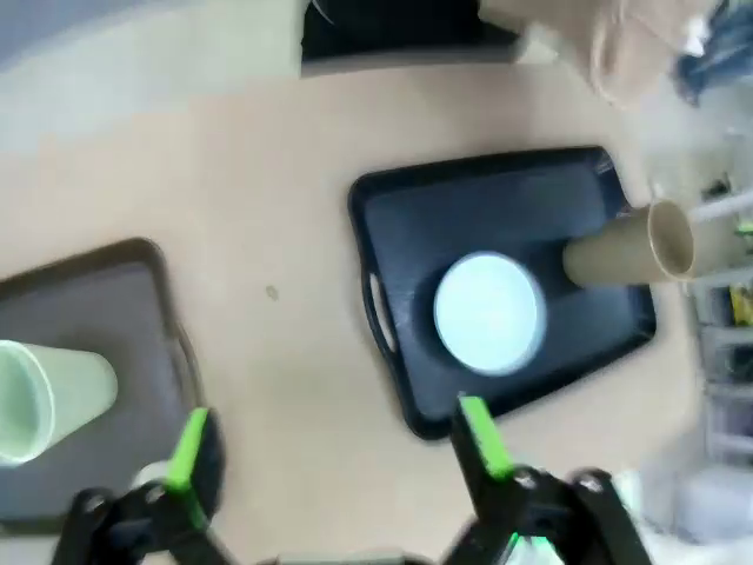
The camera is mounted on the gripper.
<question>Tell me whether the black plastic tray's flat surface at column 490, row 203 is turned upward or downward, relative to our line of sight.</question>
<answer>Up.</answer>
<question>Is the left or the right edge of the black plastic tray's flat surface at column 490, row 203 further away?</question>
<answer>Right.</answer>
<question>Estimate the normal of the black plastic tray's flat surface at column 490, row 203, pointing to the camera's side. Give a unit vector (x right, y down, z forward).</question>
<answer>[0.22, -0.13, -0.97]</answer>
